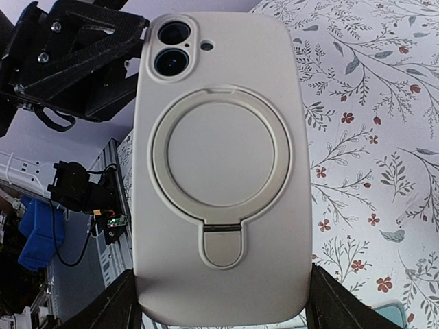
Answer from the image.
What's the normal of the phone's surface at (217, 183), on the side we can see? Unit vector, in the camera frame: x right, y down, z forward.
x=0.01, y=-0.14, z=-0.99
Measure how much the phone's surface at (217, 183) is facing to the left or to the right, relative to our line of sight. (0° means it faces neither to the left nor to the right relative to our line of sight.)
0°
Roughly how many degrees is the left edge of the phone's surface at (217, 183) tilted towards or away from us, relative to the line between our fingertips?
2° towards
